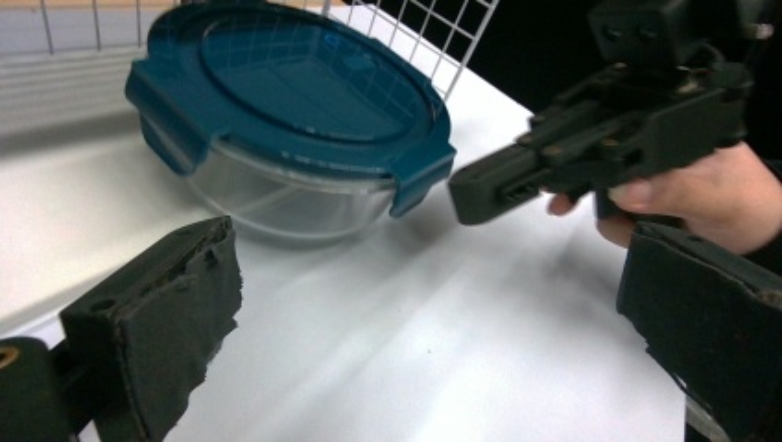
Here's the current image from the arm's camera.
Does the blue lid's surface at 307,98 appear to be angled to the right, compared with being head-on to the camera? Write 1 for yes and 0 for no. 1
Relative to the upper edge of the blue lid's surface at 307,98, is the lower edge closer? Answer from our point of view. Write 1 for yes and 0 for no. 1
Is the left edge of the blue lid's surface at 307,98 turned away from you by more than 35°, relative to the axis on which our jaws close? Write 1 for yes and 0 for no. 0
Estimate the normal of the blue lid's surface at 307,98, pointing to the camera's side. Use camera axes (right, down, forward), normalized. (0.34, -0.68, -0.65)
